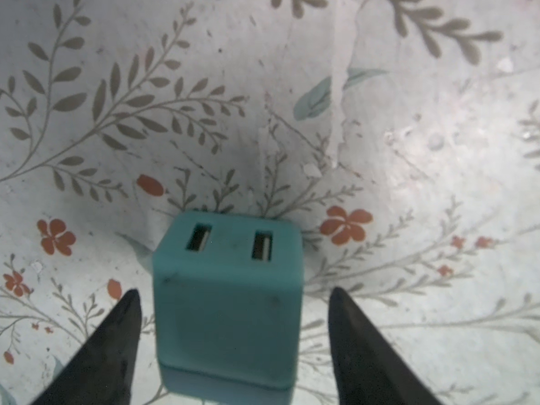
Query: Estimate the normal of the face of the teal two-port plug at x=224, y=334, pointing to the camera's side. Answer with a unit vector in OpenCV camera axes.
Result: x=-0.08, y=0.42, z=-0.90
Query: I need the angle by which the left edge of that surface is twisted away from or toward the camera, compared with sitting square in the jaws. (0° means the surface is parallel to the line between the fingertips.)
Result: 12° away from the camera
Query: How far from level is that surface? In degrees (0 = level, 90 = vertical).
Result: 8°
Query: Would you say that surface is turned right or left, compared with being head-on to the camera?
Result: left
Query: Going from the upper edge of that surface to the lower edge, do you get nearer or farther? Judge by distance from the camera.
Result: farther
